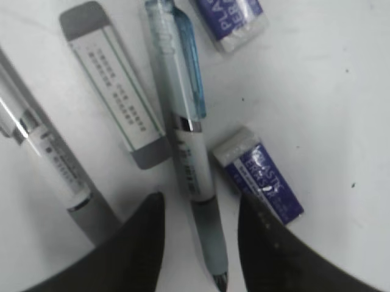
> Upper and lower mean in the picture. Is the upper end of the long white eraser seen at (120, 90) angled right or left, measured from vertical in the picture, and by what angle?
28 deg left
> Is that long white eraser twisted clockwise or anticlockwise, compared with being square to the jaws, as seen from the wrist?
Anticlockwise
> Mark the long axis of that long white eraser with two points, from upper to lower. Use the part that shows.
(75, 6) and (159, 163)
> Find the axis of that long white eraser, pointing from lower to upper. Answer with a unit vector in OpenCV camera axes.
[-0.41, -0.85, -0.33]
